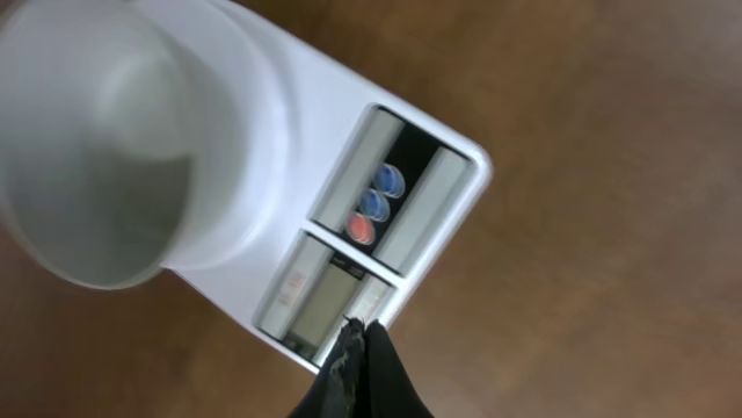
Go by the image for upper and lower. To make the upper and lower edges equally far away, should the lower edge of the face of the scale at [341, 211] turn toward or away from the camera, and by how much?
Turn it 12 deg toward the camera
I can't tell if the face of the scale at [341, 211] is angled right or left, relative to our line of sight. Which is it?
Left
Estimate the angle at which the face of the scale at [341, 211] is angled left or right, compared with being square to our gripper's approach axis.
13 deg left
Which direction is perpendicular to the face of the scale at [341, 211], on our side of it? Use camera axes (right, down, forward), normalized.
x=-0.23, y=0.19, z=-0.96
